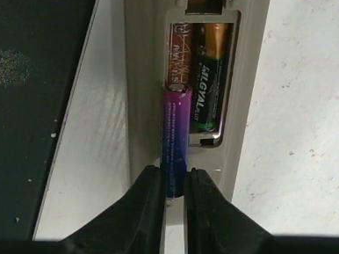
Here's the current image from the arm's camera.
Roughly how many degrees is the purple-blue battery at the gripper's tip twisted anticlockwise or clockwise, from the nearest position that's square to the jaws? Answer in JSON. {"direction": "clockwise", "degrees": 4}
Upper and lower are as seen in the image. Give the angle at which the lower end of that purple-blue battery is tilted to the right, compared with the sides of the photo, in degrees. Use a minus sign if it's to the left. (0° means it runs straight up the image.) -4
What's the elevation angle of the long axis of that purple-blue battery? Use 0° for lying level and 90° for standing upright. 15 degrees
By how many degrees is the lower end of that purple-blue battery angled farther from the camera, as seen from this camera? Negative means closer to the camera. 23
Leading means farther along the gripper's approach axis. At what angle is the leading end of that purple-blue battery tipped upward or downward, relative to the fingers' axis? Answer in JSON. {"direction": "up", "degrees": 60}
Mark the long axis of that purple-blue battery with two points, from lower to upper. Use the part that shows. <172, 198> and <179, 84>
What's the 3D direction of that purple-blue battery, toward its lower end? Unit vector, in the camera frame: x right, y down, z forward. [-0.05, 0.94, 0.35]
